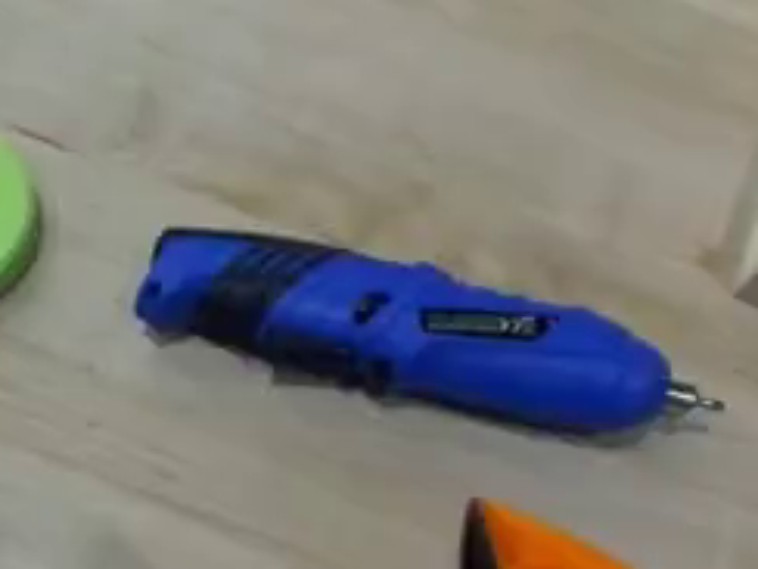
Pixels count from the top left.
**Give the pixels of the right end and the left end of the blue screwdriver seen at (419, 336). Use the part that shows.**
(721, 409) and (144, 269)

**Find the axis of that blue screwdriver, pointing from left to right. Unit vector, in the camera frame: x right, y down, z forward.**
(0.97, 0.25, 0.01)

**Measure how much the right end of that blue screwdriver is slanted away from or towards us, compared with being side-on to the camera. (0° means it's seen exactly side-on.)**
away by 3°

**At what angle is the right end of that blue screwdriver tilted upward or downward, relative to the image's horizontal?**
down by 14°

